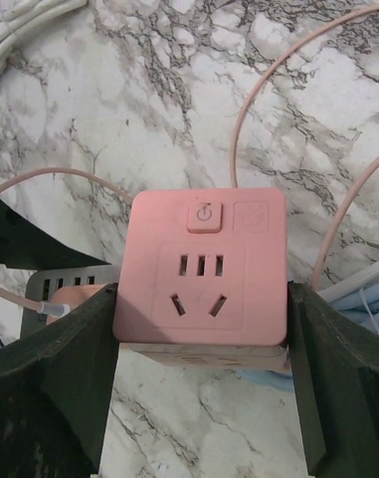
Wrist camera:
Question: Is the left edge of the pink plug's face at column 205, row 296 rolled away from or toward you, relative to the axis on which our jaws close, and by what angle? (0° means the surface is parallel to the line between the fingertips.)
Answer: away from me by 5 deg

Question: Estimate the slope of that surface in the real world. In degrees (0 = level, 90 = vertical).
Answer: 28 deg

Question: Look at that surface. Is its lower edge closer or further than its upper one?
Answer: closer

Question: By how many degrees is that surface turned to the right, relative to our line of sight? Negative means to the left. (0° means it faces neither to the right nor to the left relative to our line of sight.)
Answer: -9

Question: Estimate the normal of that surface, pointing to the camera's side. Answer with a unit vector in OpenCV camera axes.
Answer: (-0.18, -0.35, -0.92)

